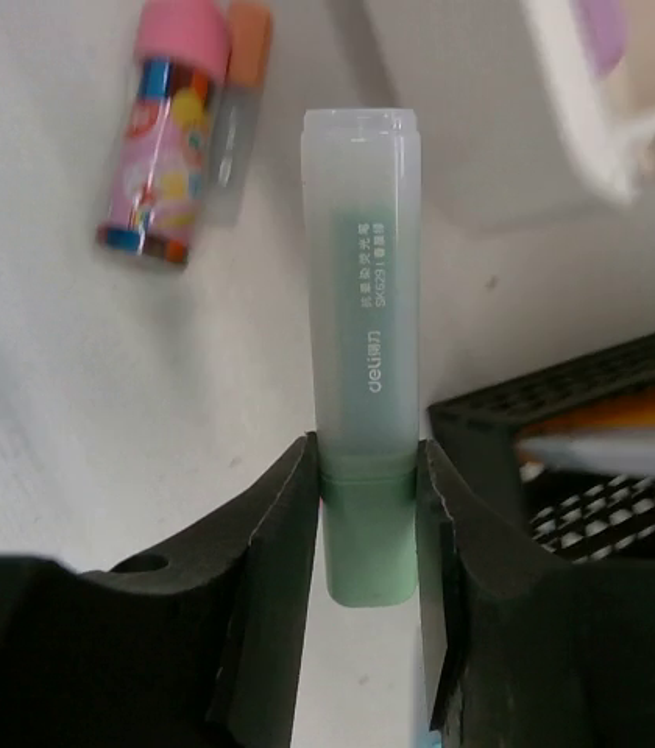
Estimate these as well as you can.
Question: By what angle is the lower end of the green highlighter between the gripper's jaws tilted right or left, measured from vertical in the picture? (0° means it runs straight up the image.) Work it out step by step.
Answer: Ends: lower x=371, y=606; upper x=359, y=109
Result: 1 deg right

